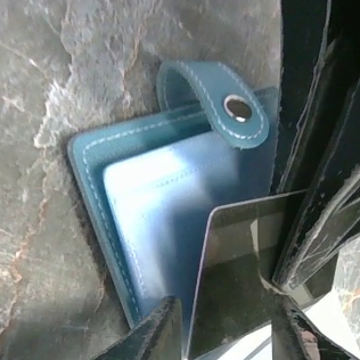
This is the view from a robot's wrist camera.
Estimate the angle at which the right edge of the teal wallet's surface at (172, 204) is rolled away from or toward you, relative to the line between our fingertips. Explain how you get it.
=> Normal (right, down, forward): (0.63, -0.07, -0.77)
Line between the fingertips: (0.99, -0.01, -0.10)
Result: 45° away from me
